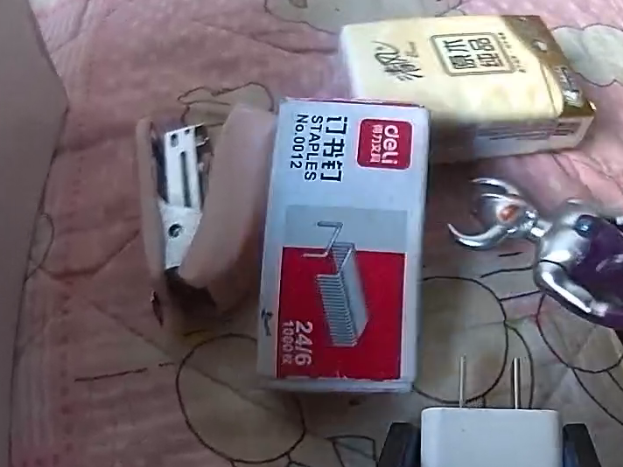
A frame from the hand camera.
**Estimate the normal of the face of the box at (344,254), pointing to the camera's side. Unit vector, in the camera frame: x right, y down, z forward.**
(-0.09, -0.21, -0.97)

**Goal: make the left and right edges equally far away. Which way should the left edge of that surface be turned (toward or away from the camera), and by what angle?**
Turn it 2° toward the camera.

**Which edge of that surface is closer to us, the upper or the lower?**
The lower edge.

